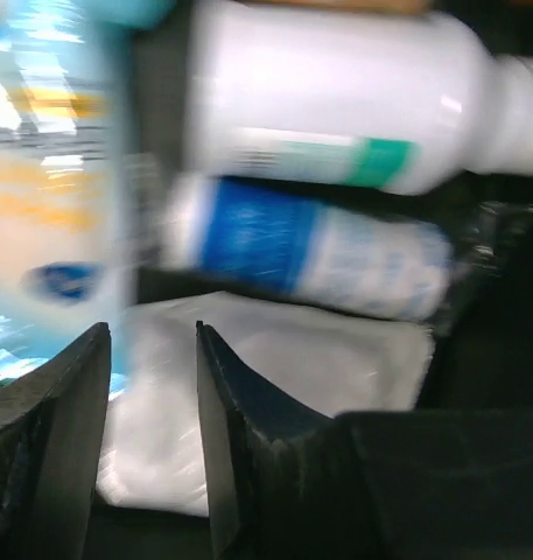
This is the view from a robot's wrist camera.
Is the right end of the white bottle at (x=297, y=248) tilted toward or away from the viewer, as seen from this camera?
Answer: away
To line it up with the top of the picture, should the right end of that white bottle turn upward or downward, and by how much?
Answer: turn it 15 degrees up
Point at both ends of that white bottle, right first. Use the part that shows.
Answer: (x=446, y=287) and (x=166, y=214)
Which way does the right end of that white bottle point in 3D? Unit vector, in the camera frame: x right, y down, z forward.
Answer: x=0.95, y=0.26, z=0.15
